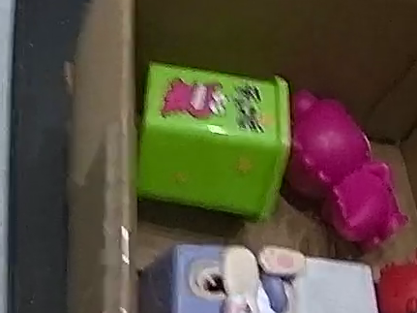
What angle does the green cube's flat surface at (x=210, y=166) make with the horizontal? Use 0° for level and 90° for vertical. 59°
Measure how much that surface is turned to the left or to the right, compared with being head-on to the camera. 0°
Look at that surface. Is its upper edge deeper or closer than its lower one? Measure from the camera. Closer
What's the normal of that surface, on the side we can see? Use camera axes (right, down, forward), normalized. (0.00, 0.42, -0.91)
